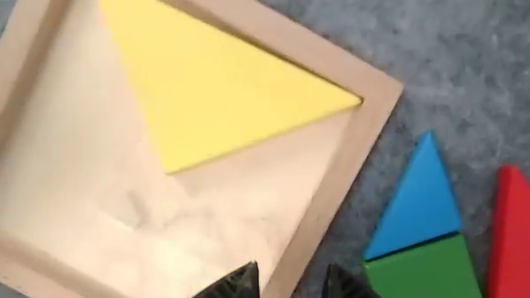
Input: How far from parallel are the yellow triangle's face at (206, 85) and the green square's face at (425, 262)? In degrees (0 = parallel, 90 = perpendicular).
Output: 10°
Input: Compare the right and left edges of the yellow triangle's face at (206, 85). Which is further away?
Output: left
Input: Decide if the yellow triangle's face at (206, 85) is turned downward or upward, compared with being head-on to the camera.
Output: up
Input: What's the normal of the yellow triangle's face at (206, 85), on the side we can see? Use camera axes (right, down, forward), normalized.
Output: (-0.08, -0.17, -0.98)
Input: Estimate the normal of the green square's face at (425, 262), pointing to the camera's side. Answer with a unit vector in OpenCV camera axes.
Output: (-0.10, 0.00, -1.00)
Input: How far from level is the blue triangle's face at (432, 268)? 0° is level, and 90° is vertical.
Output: 5°
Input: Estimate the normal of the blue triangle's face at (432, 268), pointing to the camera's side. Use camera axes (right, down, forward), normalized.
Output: (-0.10, 0.00, -1.00)
